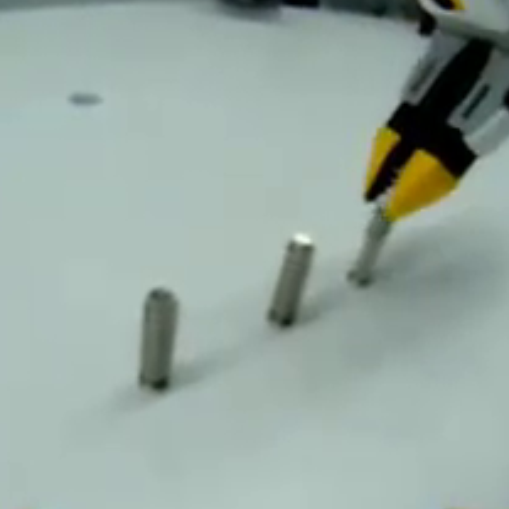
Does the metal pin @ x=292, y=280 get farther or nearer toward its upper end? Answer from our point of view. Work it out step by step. Ends: upper x=304, y=235; lower x=279, y=326
Axis, lower to upper (right, down, forward): (0.17, -0.81, -0.57)
Result: nearer
